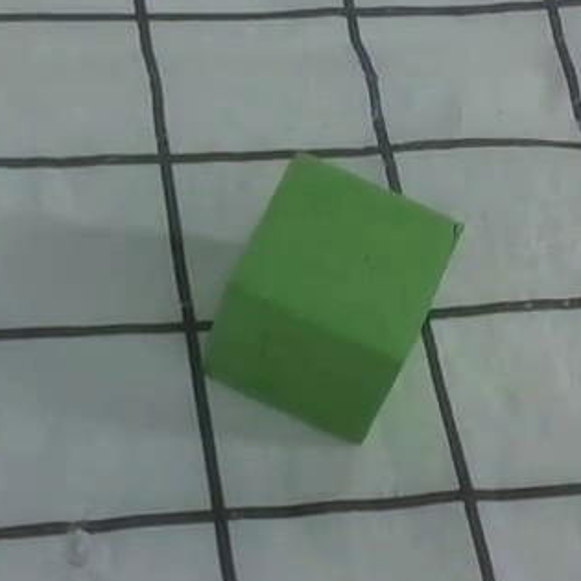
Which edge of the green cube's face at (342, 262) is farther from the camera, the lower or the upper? The upper edge
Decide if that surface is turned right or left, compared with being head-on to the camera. Right
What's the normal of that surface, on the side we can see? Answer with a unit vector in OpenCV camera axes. [0.21, -0.49, -0.85]
